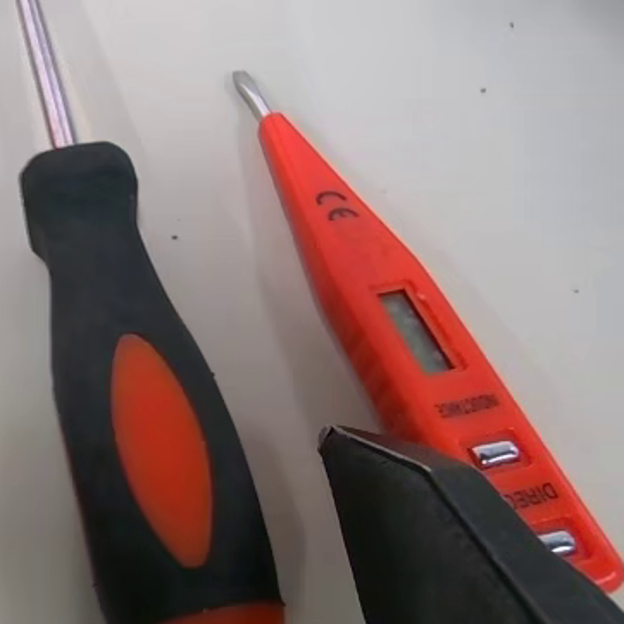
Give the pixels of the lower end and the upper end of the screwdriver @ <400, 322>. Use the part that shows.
<592, 595> and <227, 80>
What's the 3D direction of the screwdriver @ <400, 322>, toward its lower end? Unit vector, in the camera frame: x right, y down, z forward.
(0.44, 0.72, -0.54)
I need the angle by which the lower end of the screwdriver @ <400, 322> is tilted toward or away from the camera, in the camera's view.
Toward the camera by 33 deg
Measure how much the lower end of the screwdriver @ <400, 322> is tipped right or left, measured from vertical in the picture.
Right by 35 deg
